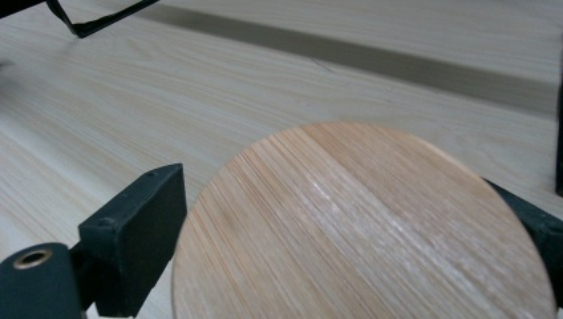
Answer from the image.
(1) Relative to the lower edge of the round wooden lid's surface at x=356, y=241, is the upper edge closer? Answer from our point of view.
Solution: nope
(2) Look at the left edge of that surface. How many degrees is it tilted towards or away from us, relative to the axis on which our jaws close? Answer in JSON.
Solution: {"direction": "away", "degrees": 6}
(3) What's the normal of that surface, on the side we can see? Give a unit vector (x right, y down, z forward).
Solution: [-0.10, -0.62, -0.78]
